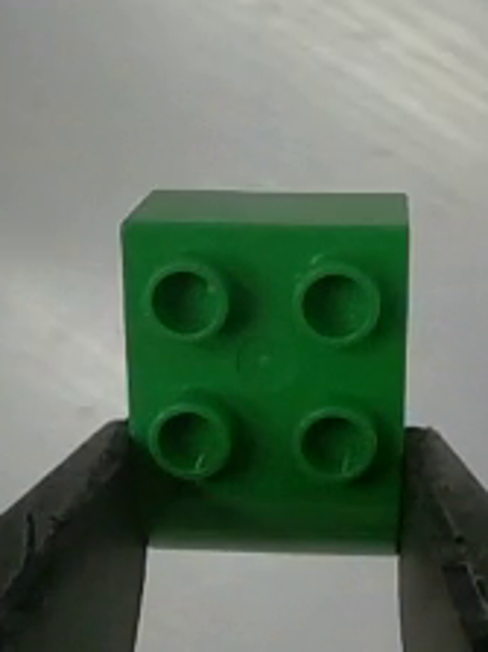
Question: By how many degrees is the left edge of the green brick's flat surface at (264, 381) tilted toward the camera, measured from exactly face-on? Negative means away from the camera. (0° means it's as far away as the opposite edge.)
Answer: -8

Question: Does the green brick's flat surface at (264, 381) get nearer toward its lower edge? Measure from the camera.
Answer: No

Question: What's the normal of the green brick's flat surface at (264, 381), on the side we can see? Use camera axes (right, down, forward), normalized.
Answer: [-0.14, 0.26, -0.96]

